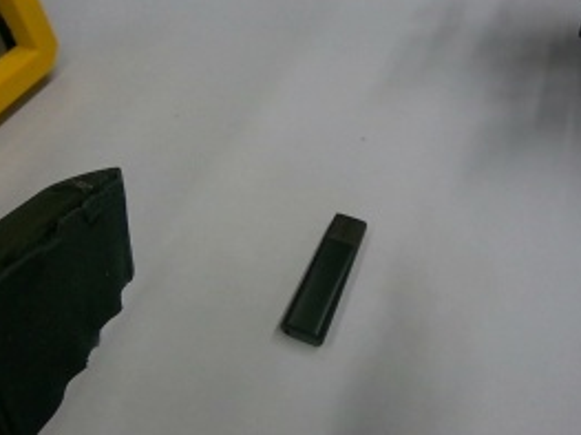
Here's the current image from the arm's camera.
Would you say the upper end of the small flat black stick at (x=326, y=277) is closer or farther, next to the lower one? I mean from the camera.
Farther.

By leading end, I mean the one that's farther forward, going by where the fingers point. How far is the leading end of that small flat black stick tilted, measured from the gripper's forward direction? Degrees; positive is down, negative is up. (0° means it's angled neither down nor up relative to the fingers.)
-31

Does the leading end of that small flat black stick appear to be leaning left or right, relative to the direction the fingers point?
Right.

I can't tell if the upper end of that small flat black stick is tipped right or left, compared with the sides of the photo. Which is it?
Right.

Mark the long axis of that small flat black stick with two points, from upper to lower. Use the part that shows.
(x=352, y=216) and (x=299, y=340)

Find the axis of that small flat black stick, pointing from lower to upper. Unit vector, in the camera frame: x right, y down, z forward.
x=0.39, y=-0.75, z=0.53

